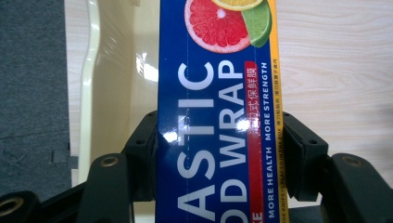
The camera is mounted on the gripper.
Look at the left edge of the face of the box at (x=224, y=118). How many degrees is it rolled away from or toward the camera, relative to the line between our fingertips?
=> Toward by 2 degrees
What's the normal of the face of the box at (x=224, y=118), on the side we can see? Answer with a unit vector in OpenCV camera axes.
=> x=0.03, y=-0.14, z=-0.99
